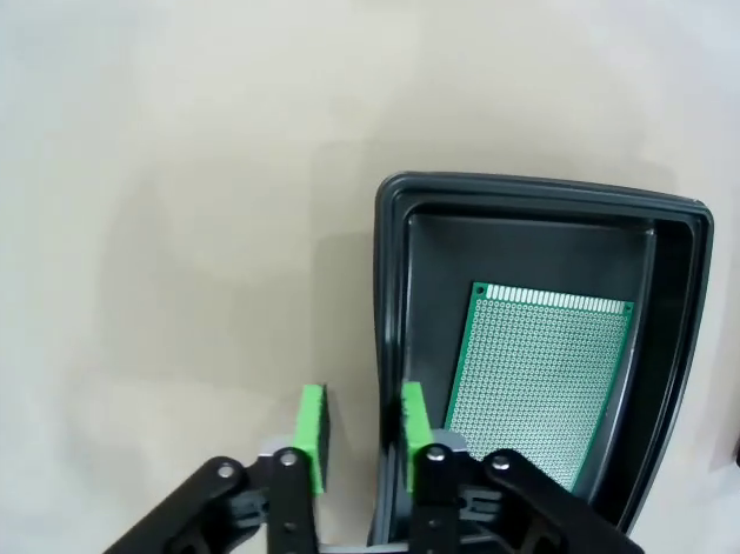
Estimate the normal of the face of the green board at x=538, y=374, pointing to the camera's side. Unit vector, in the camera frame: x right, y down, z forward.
[0.04, 0.19, -0.98]
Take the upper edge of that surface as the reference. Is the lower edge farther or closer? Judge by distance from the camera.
Farther.
